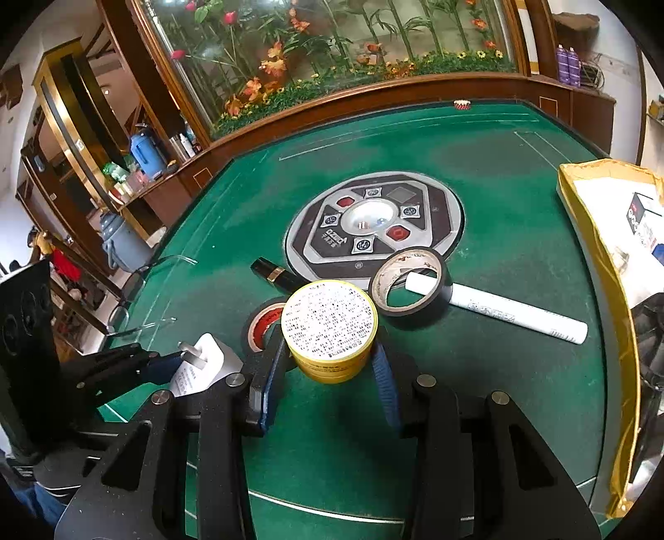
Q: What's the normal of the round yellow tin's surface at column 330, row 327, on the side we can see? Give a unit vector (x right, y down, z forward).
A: x=-0.07, y=-0.63, z=-0.77
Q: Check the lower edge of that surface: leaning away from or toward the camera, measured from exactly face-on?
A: toward the camera
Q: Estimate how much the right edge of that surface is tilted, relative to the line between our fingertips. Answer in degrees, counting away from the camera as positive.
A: -5
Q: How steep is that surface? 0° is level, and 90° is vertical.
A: 15°
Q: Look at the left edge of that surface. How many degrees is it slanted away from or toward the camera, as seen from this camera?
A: away from the camera by 5°
